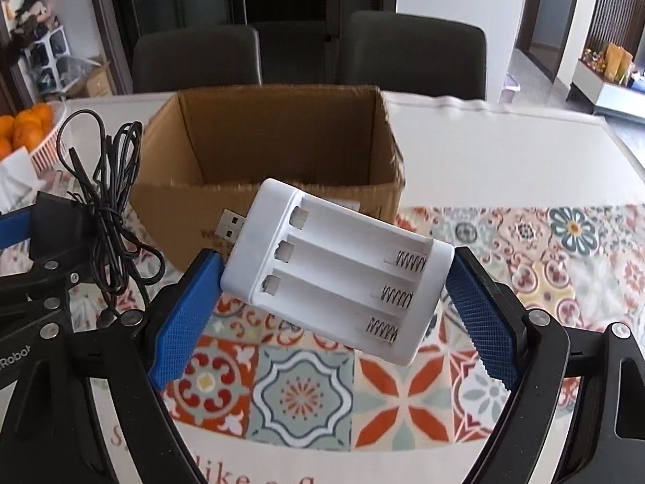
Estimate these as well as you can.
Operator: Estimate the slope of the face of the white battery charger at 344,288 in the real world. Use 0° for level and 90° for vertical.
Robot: 30 degrees
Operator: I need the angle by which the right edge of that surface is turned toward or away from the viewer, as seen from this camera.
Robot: Toward the viewer by 3 degrees
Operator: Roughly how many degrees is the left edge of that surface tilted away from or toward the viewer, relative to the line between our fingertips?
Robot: Away from the viewer by 5 degrees
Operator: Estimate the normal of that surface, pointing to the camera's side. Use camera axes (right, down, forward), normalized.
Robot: x=-0.12, y=-0.09, z=-0.99
